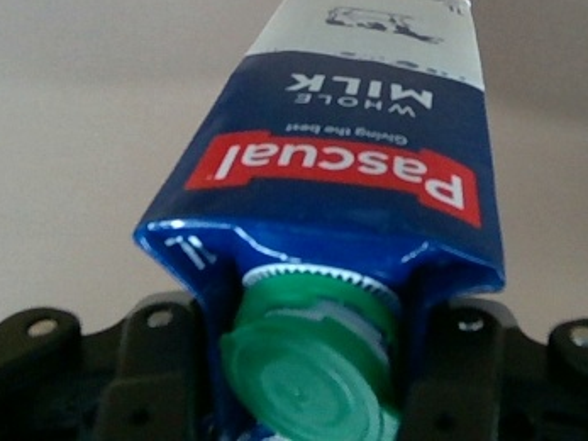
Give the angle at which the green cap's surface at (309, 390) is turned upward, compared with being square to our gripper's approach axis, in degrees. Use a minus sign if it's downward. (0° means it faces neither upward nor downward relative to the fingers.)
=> -15
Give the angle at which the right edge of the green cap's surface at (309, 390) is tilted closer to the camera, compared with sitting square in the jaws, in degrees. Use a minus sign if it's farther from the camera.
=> 13
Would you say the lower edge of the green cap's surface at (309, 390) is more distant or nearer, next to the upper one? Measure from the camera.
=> More distant
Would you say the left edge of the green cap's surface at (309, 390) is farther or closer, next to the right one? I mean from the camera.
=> Farther
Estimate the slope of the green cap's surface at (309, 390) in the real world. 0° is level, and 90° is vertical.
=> 8°
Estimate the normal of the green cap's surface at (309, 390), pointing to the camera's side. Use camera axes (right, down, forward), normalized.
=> x=-0.32, y=0.56, z=-0.76
